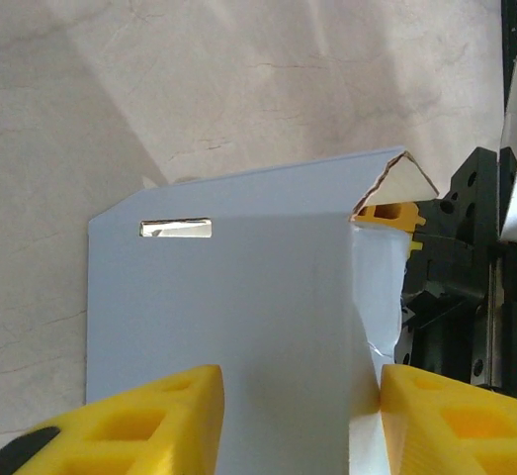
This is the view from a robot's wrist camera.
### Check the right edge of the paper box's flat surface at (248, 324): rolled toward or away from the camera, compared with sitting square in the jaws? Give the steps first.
Normal (right, down, forward): (-0.68, -0.10, -0.72)
Line between the fingertips: (1.00, -0.01, -0.10)
Result: Toward.

